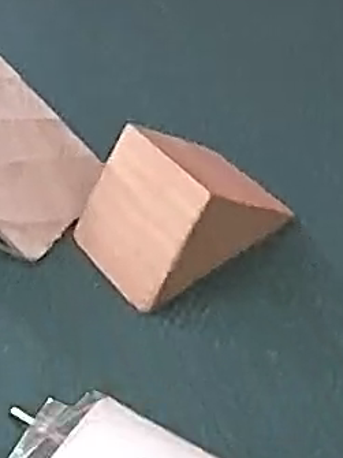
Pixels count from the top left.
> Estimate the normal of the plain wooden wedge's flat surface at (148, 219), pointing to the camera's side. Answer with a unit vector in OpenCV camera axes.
x=-0.69, y=-0.13, z=-0.72
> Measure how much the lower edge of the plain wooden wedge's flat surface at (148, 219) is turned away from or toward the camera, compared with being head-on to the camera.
11 degrees toward
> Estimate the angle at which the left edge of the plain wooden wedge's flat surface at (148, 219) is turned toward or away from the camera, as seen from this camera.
45 degrees away
